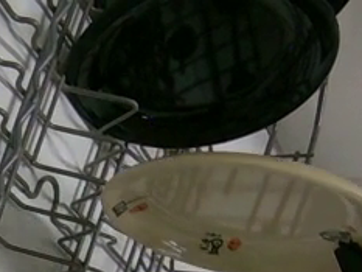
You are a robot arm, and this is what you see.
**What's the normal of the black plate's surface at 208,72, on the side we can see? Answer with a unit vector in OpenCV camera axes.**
[0.05, 0.69, -0.72]

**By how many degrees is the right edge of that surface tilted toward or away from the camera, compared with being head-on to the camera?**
Away by 6°

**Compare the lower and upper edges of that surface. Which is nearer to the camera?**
Upper

